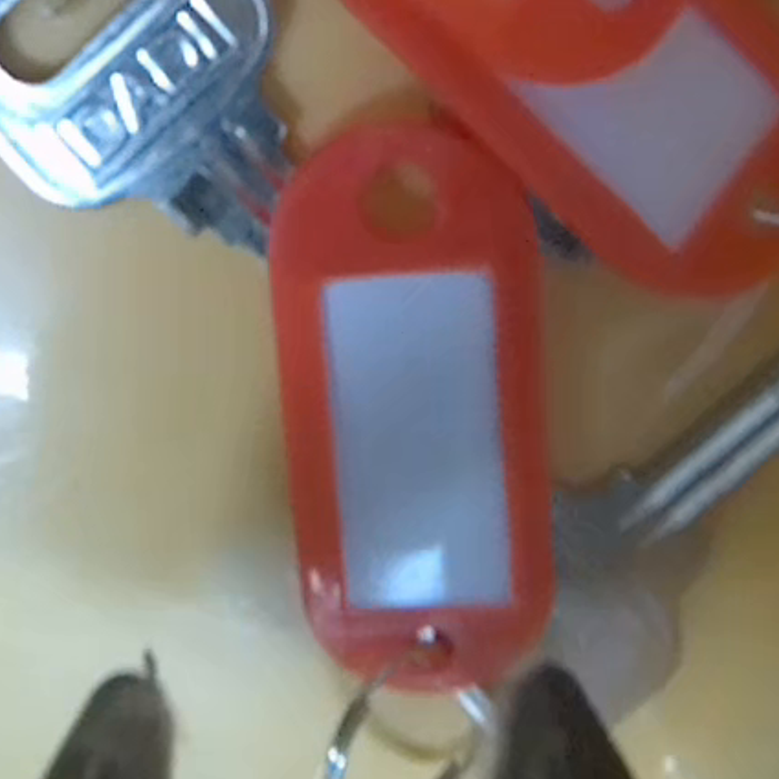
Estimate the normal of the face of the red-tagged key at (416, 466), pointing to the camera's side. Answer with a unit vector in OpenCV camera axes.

(0.02, 0.46, -0.89)

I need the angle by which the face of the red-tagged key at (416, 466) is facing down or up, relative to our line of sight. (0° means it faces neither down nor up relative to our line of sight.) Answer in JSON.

{"direction": "down", "degrees": 30}

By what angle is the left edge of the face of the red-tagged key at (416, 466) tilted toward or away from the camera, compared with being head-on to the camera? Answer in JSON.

{"direction": "toward", "degrees": 3}

